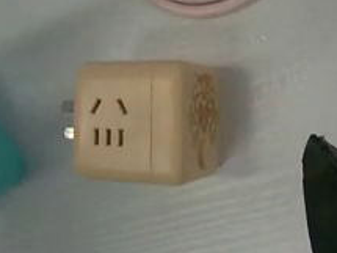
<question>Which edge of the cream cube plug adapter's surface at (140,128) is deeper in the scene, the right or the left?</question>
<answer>Left</answer>
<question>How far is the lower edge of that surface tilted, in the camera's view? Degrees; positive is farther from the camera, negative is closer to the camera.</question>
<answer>2</answer>
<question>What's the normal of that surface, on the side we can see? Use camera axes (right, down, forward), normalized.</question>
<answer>x=-0.40, y=0.03, z=-0.91</answer>
